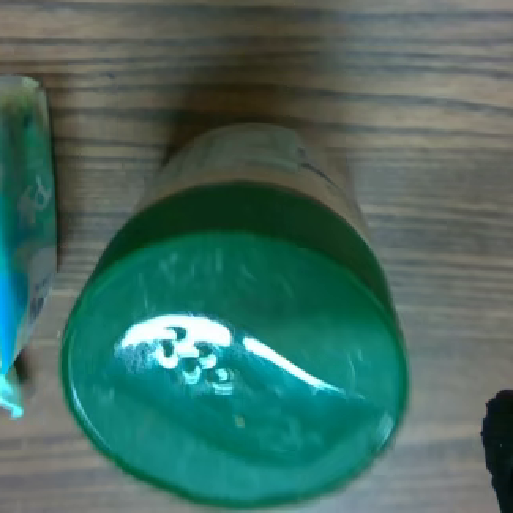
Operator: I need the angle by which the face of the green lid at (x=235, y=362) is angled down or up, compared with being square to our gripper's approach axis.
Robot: 3 degrees up
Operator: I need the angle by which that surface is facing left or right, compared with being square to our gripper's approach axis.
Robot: 3 degrees left
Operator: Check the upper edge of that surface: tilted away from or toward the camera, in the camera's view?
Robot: toward the camera
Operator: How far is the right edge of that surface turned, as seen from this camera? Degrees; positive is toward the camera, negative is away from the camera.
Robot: 4
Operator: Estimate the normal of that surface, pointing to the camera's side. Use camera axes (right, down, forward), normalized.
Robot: (-0.03, 0.42, -0.91)
